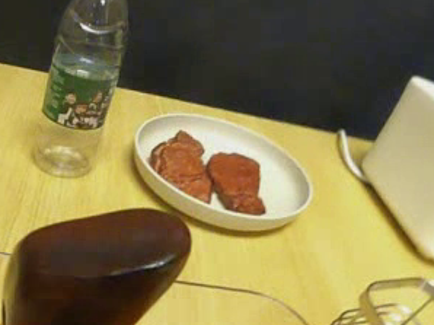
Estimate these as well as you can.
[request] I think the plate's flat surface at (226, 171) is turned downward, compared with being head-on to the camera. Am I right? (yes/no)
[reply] no
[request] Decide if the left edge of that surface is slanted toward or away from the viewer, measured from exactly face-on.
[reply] toward
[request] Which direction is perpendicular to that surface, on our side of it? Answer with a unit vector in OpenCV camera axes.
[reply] (0.37, -0.80, -0.46)
